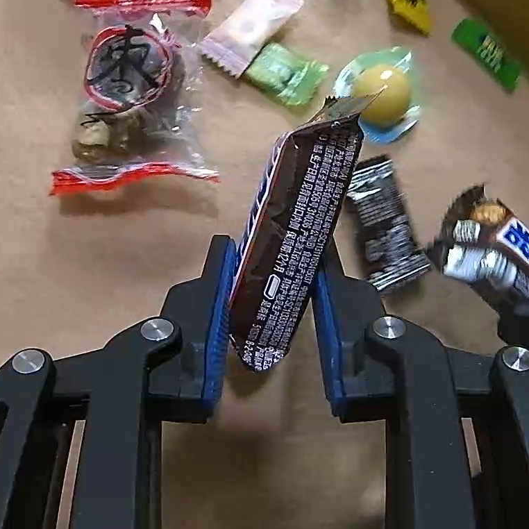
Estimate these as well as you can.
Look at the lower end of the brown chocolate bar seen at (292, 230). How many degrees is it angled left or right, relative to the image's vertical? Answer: left by 19 deg
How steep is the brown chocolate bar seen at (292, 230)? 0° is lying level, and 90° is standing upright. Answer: 22 deg
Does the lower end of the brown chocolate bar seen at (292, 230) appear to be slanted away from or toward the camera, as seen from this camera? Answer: away from the camera
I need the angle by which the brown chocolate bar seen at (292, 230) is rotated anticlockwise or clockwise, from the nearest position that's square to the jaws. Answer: clockwise by 18 deg
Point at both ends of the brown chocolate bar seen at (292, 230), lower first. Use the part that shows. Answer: (244, 368) and (337, 91)
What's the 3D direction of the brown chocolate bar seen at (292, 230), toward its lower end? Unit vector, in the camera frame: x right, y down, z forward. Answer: x=-0.31, y=0.92, z=0.25
